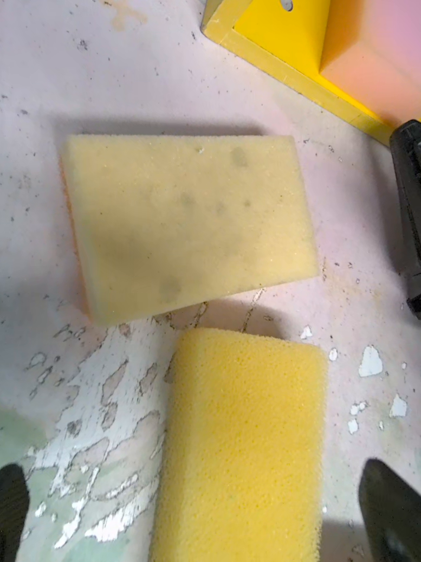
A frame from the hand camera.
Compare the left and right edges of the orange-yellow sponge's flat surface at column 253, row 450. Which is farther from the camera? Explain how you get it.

Normal (right, down, forward): x=0.46, y=-0.10, z=-0.88
Result: right

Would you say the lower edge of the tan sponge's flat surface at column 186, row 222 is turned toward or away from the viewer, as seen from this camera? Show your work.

Normal (right, down, forward): x=0.48, y=-0.08, z=-0.88
Result: toward

